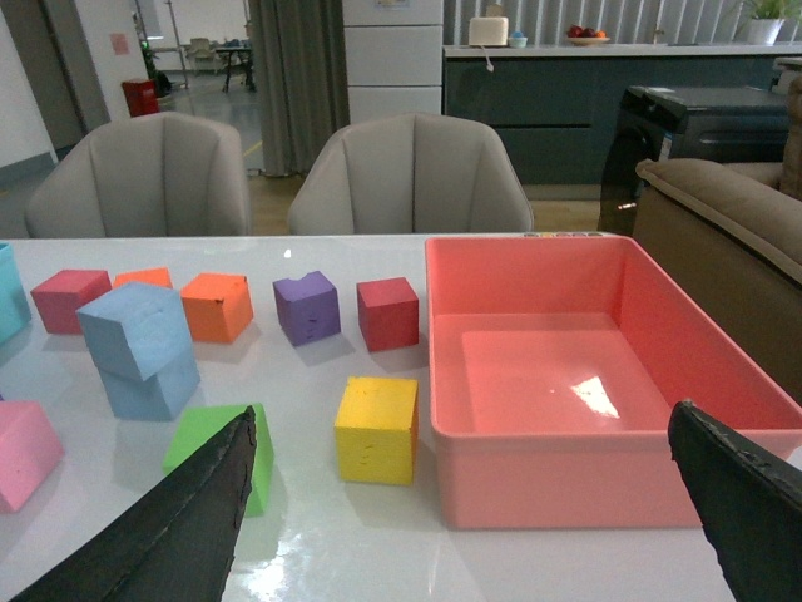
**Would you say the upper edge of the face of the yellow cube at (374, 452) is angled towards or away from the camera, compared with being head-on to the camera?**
towards the camera

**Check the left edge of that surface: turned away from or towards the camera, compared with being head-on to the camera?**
away from the camera

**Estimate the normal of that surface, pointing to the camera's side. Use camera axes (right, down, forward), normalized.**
[-0.11, 0.50, -0.86]

